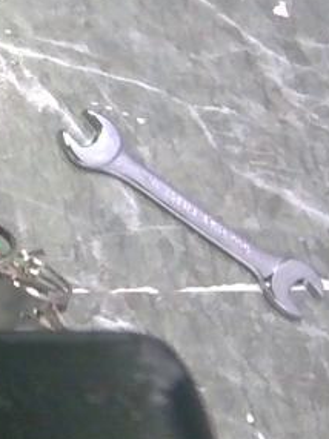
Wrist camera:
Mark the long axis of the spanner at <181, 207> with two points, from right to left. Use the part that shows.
<315, 303> and <67, 125>
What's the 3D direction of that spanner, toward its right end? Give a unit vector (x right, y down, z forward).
[0.74, 0.58, 0.34]
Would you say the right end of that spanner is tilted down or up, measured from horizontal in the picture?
Down
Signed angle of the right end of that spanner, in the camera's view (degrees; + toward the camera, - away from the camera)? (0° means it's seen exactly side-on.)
-21
